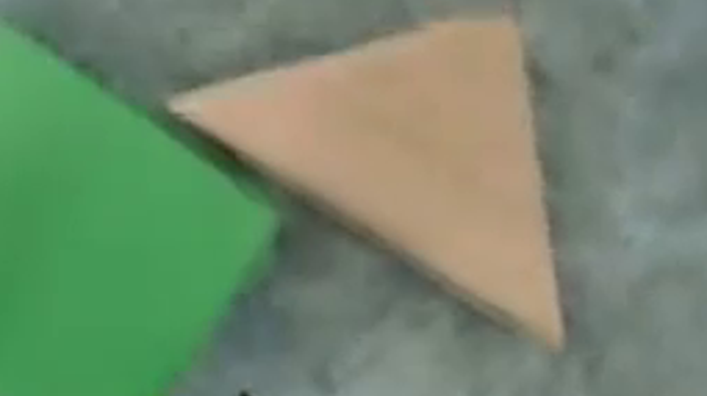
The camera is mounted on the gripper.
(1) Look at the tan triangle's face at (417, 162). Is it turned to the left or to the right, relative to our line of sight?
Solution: Right.
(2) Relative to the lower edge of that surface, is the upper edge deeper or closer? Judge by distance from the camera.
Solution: Closer.
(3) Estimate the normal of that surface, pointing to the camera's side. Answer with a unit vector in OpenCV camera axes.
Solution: (0.24, 0.16, -0.96)
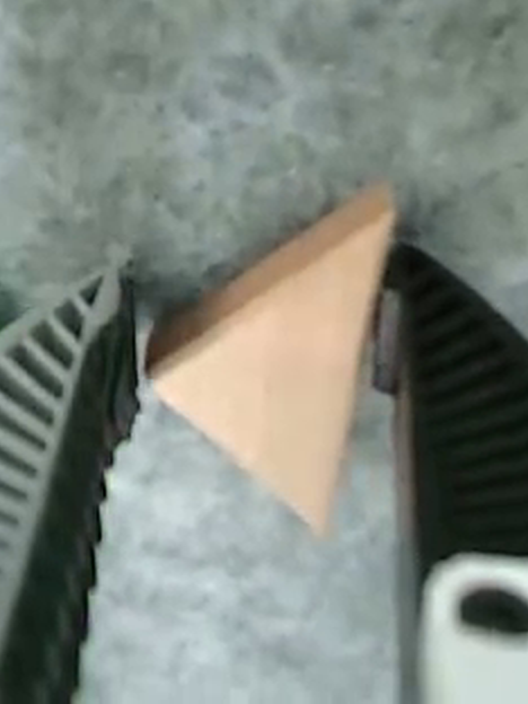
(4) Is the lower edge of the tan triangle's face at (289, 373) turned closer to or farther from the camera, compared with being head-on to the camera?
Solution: Farther.
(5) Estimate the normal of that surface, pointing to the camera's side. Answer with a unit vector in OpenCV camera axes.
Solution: (0.10, 0.59, -0.80)
